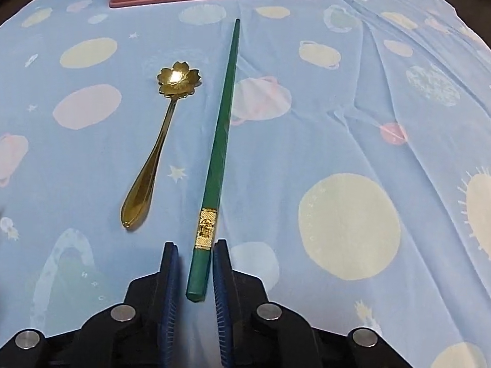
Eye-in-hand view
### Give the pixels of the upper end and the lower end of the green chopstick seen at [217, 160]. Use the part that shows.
[238, 18] and [194, 301]

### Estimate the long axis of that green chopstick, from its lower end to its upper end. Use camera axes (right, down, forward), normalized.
[0.07, -0.80, 0.60]

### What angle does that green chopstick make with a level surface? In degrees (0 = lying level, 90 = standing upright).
1 degree

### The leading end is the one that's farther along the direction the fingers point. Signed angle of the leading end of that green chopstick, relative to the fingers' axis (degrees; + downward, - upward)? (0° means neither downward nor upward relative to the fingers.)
-38

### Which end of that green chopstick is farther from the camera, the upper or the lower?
upper

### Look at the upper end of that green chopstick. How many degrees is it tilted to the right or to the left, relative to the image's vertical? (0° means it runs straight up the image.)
right by 9 degrees

